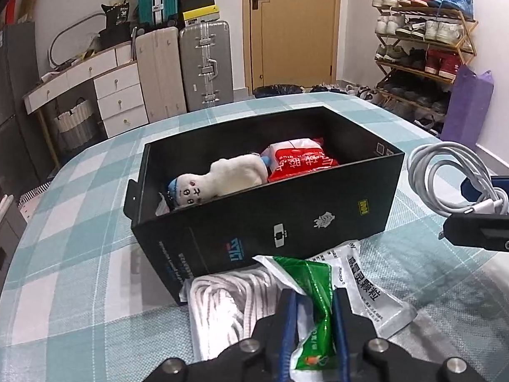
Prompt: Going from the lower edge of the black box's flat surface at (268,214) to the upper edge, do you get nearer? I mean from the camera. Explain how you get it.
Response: Normal (right, down, forward): [0.30, 0.49, -0.82]
Result: yes

